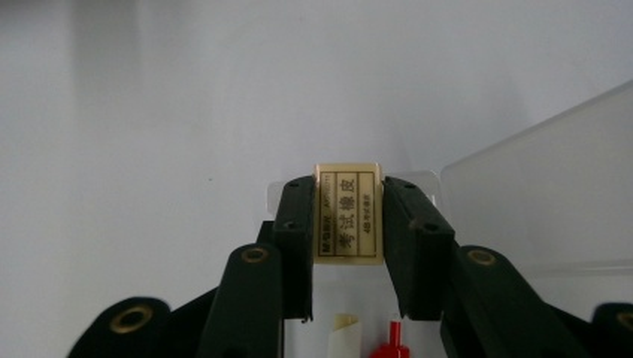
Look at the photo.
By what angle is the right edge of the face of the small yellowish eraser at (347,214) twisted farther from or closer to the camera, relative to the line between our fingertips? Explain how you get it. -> Normal (right, down, forward): (-0.07, -0.14, -0.99)
Line between the fingertips: (1.00, 0.01, 0.01)
Result: 4° closer to the camera
